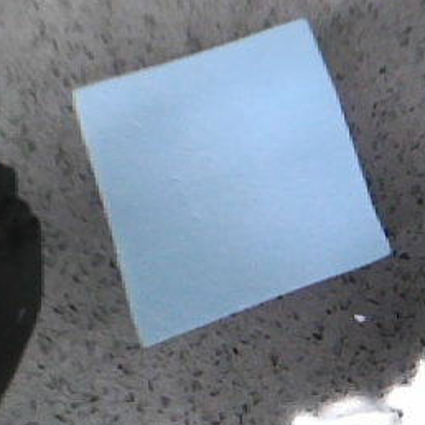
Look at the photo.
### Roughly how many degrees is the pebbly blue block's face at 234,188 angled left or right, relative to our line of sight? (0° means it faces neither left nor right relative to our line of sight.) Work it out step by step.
Normal (right, down, forward): x=-0.06, y=-0.09, z=-0.99
Result: 2 deg left

